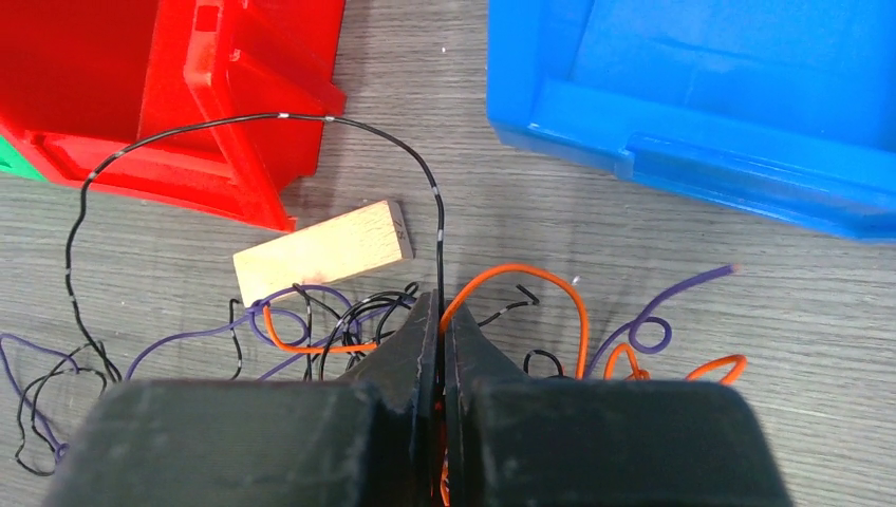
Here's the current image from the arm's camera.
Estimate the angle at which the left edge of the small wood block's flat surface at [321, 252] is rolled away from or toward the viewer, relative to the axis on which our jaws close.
away by 14 degrees
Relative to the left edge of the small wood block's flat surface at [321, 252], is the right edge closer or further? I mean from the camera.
closer
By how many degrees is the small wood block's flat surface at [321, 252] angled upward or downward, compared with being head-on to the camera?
down by 1 degree
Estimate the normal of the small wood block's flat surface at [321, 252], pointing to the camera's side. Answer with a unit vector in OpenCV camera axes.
x=-0.25, y=0.01, z=-0.97
